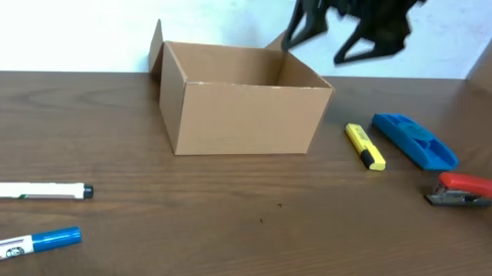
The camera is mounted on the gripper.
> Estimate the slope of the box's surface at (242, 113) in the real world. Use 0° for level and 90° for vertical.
87°
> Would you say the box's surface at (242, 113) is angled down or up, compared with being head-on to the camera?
down
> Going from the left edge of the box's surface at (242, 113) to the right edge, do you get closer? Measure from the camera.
no
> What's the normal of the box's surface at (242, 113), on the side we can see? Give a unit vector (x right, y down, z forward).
[0.33, 0.59, -0.74]
